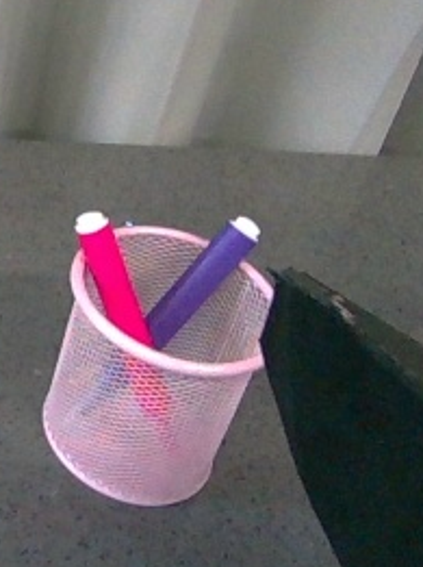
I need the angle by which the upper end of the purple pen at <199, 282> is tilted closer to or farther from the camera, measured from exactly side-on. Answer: 37° closer to the camera
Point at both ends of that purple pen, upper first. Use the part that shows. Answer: <253, 223> and <147, 339>
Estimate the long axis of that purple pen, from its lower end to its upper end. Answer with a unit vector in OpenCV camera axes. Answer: (0.53, -0.61, -0.59)
